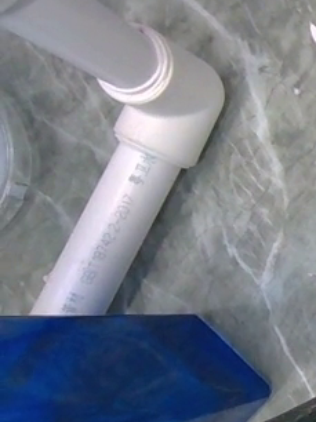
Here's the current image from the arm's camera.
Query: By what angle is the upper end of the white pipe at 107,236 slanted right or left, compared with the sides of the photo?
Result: Right by 27°.
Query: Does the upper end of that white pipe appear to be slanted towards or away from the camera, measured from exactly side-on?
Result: Towards the camera.
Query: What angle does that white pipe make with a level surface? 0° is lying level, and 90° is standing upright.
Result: 1°.
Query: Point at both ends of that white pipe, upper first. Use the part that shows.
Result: 150,153 and 62,323
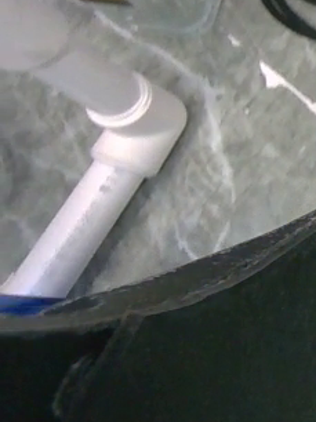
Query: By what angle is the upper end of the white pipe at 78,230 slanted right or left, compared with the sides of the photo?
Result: Right by 34°.
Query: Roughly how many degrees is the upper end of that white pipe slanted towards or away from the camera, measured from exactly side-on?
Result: Towards the camera by 6°.
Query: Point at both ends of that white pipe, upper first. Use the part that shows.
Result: 119,167 and 31,299
